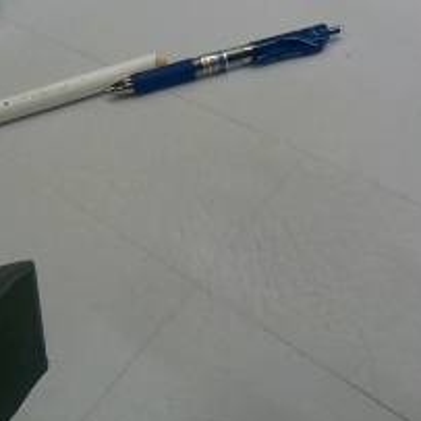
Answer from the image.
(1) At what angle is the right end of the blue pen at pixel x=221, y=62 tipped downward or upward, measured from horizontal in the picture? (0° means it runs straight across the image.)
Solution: up by 14 degrees
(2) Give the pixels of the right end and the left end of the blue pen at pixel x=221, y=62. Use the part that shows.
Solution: x=339, y=32 and x=108, y=91
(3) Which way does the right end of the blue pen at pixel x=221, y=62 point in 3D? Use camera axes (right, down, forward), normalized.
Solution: x=0.96, y=-0.26, z=0.06
